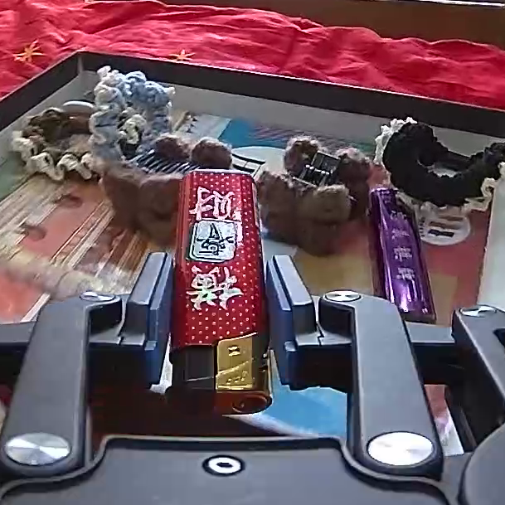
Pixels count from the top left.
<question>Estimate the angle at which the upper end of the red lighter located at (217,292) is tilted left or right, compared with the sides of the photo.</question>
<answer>1 degree left</answer>
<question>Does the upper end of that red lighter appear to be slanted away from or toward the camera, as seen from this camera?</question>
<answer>away from the camera</answer>
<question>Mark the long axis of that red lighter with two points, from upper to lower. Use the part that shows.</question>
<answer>(214,170) and (221,414)</answer>
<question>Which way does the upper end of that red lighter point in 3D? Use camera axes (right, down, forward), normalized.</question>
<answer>[-0.06, -0.69, 0.72]</answer>
